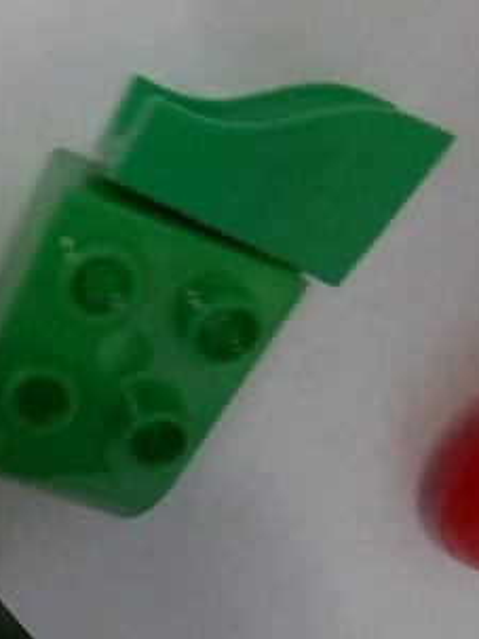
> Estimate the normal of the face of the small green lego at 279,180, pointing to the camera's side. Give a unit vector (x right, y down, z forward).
x=0.28, y=0.33, z=-0.90
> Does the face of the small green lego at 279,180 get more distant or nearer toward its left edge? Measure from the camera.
nearer
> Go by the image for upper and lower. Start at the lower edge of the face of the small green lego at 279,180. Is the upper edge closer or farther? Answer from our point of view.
closer
